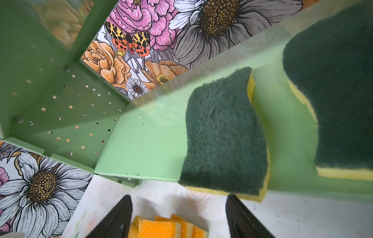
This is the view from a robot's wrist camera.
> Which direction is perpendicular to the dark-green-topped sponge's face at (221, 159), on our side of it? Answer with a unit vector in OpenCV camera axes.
x=-0.55, y=-0.52, z=-0.65
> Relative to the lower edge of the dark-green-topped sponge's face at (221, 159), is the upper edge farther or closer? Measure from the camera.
farther
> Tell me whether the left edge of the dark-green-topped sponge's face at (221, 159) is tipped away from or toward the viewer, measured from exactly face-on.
away
